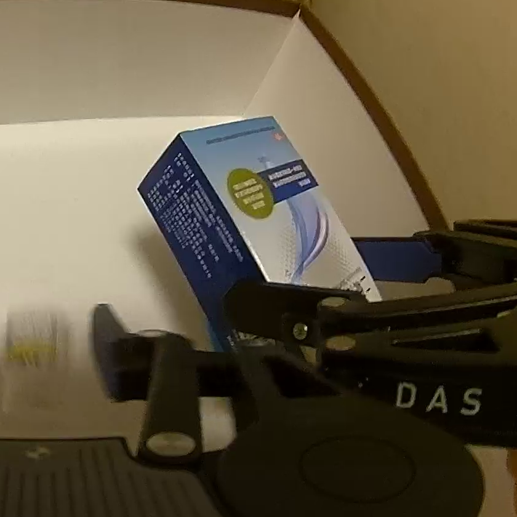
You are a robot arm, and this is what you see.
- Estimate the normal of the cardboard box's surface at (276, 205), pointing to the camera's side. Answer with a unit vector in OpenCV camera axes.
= x=0.56, y=-0.39, z=-0.73
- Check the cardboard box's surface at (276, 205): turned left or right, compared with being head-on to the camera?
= right
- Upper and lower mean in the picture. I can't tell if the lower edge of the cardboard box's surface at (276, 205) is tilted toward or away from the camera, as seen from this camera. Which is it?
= toward the camera
